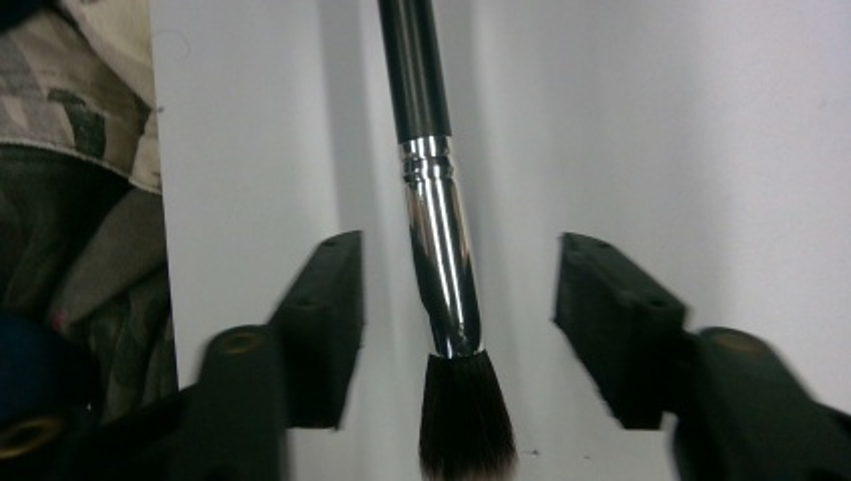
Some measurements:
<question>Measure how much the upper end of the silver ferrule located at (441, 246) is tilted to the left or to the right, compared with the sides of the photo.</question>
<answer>10 degrees left</answer>
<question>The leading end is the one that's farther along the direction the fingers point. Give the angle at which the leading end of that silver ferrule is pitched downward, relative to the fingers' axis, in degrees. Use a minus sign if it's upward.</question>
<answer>-69</answer>
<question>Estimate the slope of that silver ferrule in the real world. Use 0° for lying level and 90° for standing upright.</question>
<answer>6 degrees</answer>
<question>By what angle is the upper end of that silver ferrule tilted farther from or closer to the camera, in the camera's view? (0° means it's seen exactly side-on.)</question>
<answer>2 degrees farther</answer>
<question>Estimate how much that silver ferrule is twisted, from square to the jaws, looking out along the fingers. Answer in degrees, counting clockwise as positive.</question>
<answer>-11</answer>
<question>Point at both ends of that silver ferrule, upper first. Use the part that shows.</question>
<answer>(422, 137) and (461, 357)</answer>
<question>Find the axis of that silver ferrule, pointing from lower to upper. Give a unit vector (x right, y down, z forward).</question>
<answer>x=-0.18, y=-0.98, z=0.05</answer>
